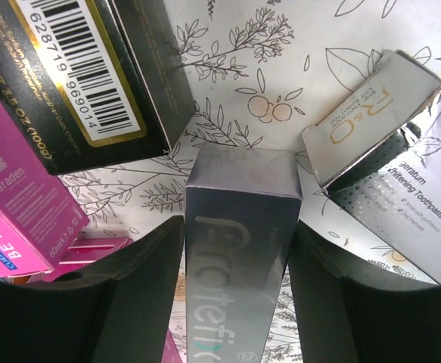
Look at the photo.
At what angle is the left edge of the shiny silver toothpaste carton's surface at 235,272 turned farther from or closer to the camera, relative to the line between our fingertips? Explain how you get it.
Normal (right, down, forward): [-0.11, 0.51, -0.85]
Line between the fingertips: [1.00, 0.00, -0.06]
Result: Farther by 4 deg

